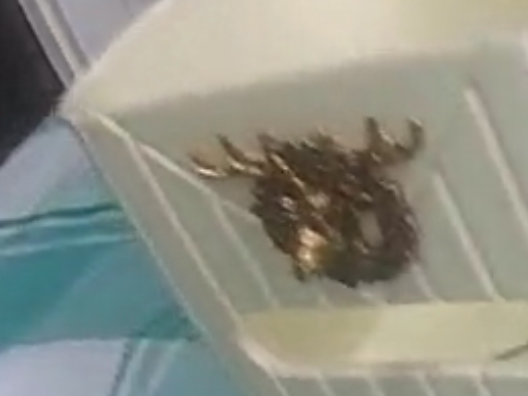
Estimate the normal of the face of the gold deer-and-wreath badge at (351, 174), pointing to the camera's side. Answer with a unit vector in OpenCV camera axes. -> x=-0.51, y=0.61, z=-0.60
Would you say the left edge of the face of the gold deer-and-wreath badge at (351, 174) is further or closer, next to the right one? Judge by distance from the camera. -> Further
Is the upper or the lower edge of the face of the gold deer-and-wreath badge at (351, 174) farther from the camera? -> Lower
